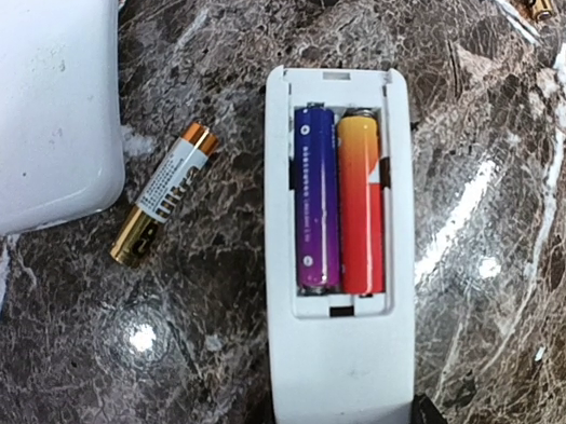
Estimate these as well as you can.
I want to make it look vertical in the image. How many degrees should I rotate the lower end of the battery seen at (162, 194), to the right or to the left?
turn it 32 degrees to the right
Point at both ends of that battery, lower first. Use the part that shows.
(122, 264) and (206, 127)
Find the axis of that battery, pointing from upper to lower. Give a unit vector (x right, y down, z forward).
[-0.54, 0.84, -0.06]
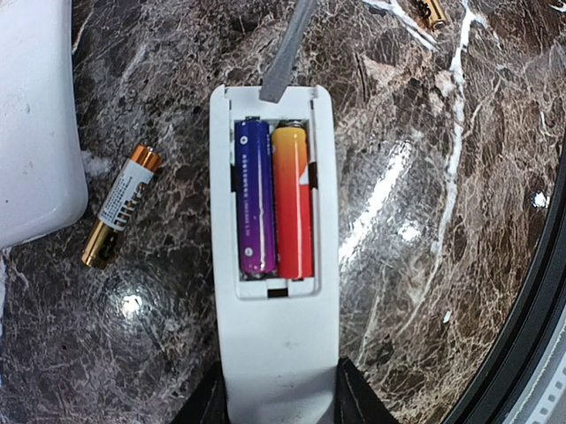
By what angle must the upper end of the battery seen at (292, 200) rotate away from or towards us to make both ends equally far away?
turn it 2 degrees towards us
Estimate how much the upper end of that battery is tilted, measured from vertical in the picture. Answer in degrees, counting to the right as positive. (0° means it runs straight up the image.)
-4
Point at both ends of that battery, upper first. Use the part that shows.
(287, 122) and (296, 278)
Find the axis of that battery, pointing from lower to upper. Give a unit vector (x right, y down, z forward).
[-0.06, -1.00, 0.00]
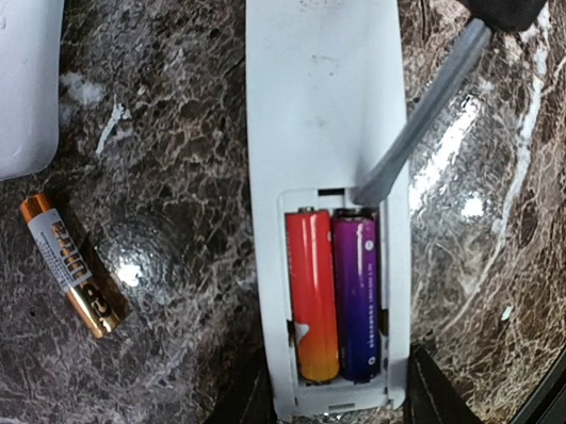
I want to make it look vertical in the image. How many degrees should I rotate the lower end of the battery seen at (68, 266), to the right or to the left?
turn it 31 degrees to the left
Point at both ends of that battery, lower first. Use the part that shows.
(111, 331) and (30, 197)
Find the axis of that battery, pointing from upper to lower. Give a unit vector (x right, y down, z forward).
[0.53, 0.84, 0.13]
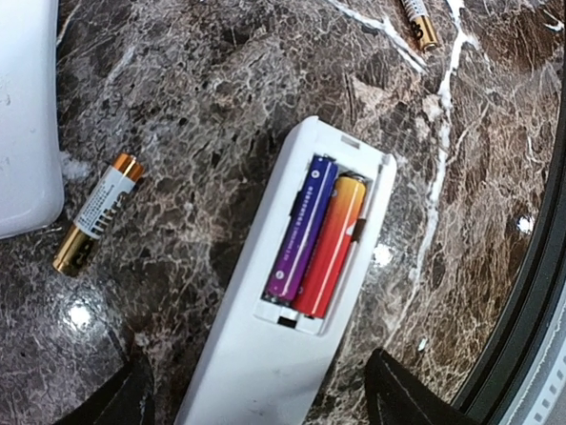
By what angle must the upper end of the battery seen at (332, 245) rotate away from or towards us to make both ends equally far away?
turn it 6 degrees towards us
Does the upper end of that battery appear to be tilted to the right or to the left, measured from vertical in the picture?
to the right
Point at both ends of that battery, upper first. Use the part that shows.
(353, 174) and (308, 315)
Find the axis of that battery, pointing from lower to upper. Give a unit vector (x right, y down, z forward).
[0.32, -0.94, 0.14]
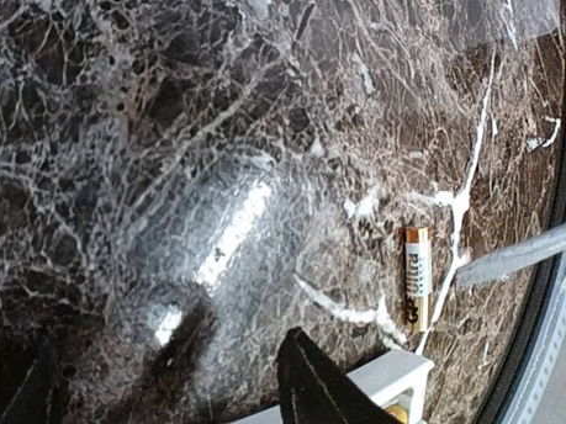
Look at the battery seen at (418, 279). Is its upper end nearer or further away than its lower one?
nearer
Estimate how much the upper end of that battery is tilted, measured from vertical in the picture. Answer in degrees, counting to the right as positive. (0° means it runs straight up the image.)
-1
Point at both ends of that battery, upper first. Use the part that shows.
(416, 227) and (418, 331)
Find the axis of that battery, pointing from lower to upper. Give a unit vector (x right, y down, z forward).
[-0.13, -0.98, -0.17]
